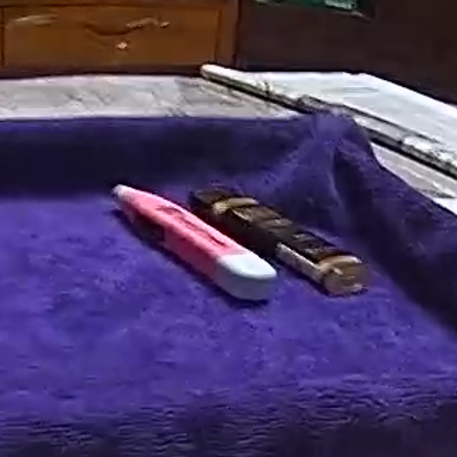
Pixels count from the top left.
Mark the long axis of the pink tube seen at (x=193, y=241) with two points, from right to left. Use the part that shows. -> (x=271, y=295) and (x=113, y=190)
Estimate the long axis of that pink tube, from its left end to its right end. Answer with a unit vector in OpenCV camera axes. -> x=0.58, y=0.38, z=-0.72
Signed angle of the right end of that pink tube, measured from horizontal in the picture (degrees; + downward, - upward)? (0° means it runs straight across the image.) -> 34
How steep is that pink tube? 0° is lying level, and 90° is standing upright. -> 0 degrees
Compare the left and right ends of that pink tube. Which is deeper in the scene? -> Left
